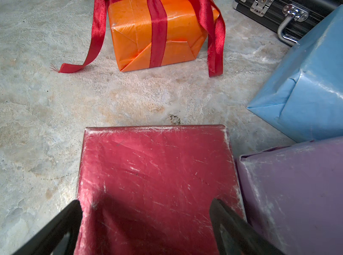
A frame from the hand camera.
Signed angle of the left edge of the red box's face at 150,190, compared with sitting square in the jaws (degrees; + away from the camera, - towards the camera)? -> 1
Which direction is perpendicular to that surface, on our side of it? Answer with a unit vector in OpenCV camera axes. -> (0.17, -0.37, -0.91)
